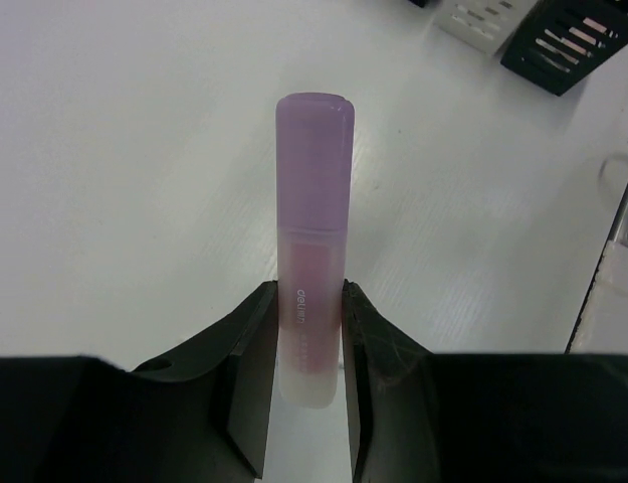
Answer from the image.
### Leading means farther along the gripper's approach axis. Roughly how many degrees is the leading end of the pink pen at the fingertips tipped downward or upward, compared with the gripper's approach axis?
upward by 62 degrees

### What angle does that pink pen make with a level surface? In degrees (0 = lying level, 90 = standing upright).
32 degrees

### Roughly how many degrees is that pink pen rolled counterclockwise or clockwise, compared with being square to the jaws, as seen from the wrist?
clockwise by 1 degree

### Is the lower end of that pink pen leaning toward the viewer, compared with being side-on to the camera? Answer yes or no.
no

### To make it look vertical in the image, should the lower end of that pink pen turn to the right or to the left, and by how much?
0 degrees

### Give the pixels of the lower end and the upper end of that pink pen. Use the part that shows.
[311, 407] and [312, 93]

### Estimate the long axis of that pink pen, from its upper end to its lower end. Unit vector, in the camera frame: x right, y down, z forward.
x=0.00, y=0.93, z=0.37

